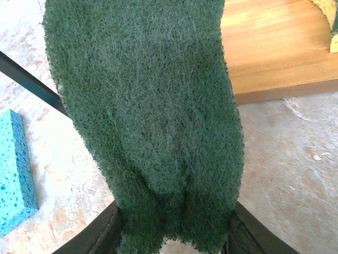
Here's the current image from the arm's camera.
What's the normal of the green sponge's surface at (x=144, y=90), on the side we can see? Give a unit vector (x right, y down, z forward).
[-0.03, 0.15, -0.99]
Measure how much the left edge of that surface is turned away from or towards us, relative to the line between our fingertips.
0°
